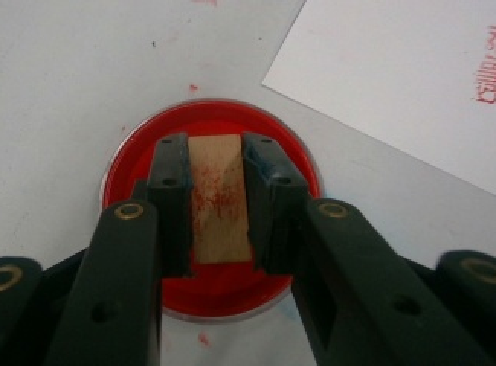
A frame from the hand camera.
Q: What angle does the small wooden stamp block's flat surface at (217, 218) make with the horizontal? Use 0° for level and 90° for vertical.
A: 9 deg.
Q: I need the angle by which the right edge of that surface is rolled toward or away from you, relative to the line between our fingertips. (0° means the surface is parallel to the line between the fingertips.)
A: 0 deg.
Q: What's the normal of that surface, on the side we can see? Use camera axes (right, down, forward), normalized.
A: (0.15, -0.05, -0.99)
